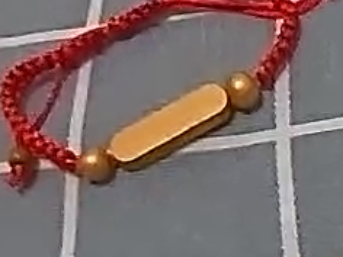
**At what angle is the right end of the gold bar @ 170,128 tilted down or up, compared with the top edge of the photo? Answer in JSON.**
{"direction": "up", "degrees": 29}

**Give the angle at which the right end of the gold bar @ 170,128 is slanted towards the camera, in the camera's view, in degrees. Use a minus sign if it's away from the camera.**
1

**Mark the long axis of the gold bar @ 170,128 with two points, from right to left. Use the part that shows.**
229,95 and 110,160

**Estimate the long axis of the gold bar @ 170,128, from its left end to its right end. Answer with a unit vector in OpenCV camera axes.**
x=0.88, y=-0.48, z=-0.02

